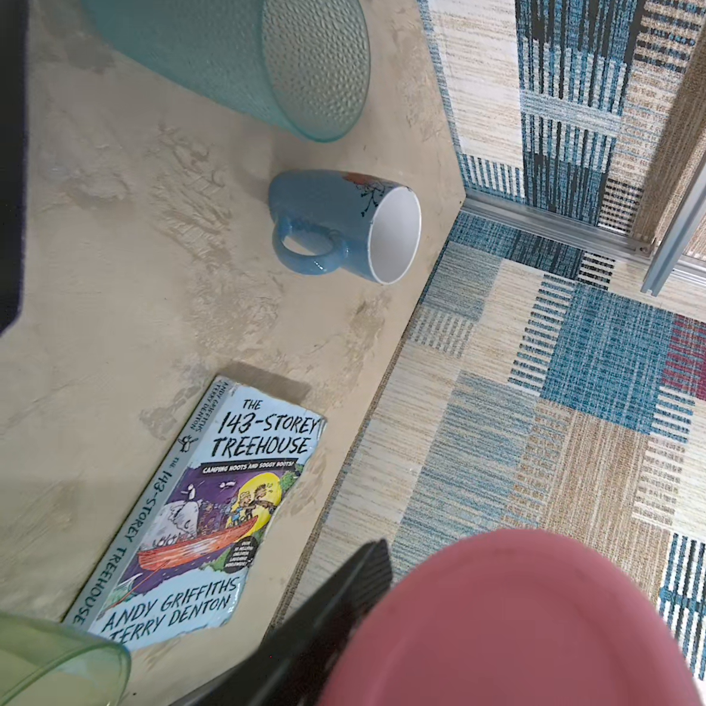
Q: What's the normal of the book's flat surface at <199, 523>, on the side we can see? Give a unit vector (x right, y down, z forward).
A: (0.77, 0.29, -0.56)
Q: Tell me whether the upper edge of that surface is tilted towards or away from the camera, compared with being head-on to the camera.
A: towards
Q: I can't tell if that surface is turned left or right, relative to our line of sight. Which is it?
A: right
